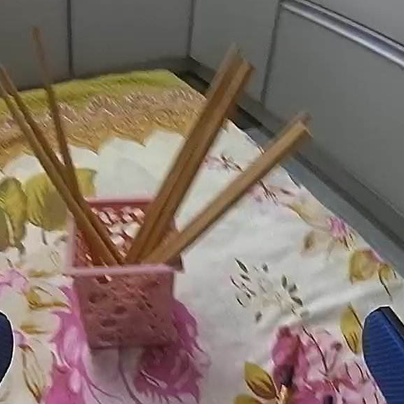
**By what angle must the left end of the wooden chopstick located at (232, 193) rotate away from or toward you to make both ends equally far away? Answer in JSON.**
{"turn": "toward", "degrees": 31}

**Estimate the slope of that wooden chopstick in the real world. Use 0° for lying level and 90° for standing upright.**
59°

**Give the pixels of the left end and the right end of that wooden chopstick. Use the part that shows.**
(152, 266) and (311, 119)

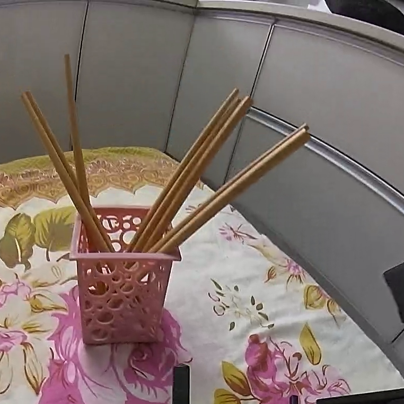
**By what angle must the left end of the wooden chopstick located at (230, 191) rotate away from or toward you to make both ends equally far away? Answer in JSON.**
{"turn": "toward", "degrees": 14}

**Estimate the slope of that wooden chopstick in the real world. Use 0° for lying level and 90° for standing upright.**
58°

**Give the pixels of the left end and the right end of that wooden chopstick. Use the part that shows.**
(154, 257) and (309, 129)

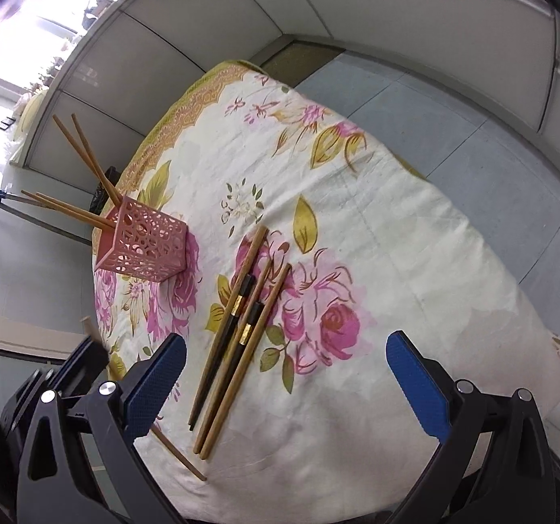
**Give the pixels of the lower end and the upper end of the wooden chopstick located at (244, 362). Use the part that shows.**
(202, 459) and (288, 263)

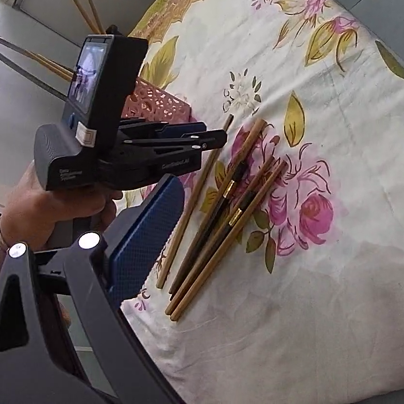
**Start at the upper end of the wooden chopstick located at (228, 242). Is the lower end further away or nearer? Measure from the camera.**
further away

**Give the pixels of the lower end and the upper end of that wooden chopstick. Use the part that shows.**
(172, 320) and (284, 160)

